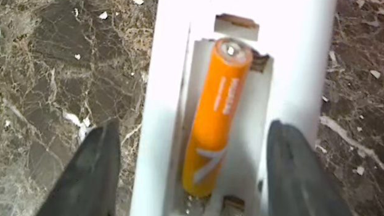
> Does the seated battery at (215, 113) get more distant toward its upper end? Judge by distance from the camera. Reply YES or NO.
NO
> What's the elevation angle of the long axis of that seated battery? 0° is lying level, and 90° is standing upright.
50°
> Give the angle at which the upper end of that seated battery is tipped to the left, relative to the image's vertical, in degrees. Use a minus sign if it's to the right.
-16
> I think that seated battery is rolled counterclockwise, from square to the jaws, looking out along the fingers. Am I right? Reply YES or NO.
NO
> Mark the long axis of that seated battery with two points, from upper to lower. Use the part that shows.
(235, 40) and (191, 196)
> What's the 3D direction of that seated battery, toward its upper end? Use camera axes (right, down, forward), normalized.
(0.24, -0.77, -0.59)
